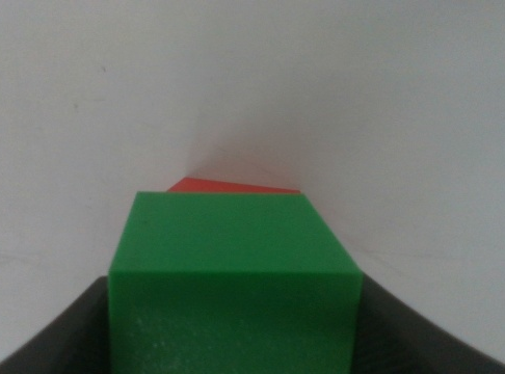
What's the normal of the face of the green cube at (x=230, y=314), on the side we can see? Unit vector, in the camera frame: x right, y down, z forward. (0.16, 0.15, -0.98)
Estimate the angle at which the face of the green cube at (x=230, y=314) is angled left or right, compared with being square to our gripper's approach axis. Right by 5°.
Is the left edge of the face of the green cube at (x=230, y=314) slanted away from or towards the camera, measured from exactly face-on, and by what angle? Towards the camera by 7°.
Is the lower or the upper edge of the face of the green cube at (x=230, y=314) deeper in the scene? The lower edge.
